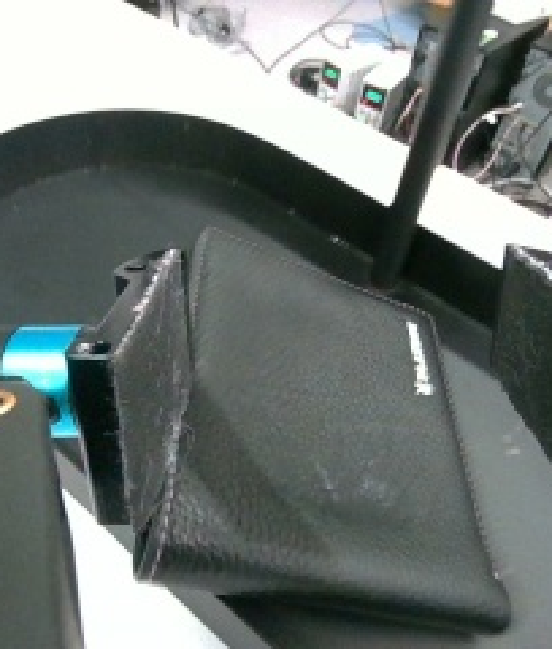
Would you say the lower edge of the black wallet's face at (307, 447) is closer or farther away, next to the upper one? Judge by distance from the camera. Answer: closer
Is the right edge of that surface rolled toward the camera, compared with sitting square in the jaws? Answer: no
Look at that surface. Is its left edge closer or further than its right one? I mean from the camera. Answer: closer
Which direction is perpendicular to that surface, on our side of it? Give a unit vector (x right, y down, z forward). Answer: (0.15, -0.67, -0.73)
